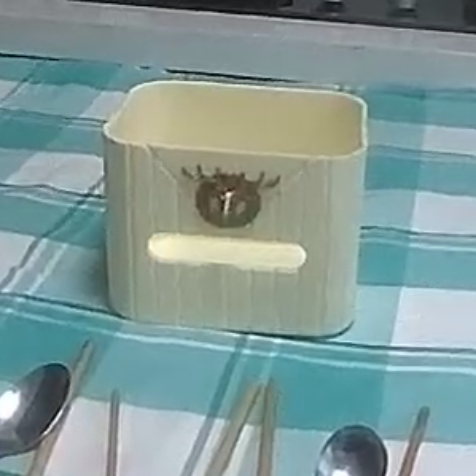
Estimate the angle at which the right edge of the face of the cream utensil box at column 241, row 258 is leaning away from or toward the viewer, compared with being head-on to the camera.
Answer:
7° toward the viewer
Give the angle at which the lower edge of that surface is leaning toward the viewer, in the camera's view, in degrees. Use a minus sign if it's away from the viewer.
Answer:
-28
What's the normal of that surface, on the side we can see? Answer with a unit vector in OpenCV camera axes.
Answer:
(-0.12, 0.45, -0.89)
